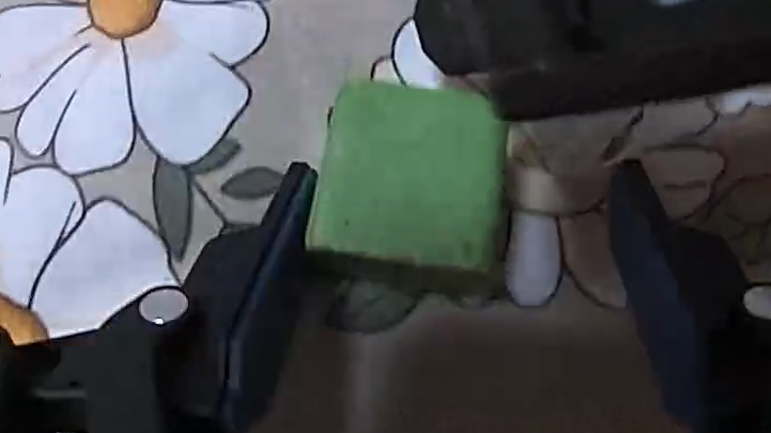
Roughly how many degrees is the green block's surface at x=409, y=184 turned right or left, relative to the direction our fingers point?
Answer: 4° right
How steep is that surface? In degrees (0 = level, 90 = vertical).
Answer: 8°
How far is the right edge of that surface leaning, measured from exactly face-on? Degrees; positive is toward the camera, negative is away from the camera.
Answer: 1
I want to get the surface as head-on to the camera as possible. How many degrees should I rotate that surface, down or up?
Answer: turn it 13° down
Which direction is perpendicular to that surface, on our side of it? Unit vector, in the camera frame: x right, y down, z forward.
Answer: x=-0.05, y=-0.18, z=-0.98
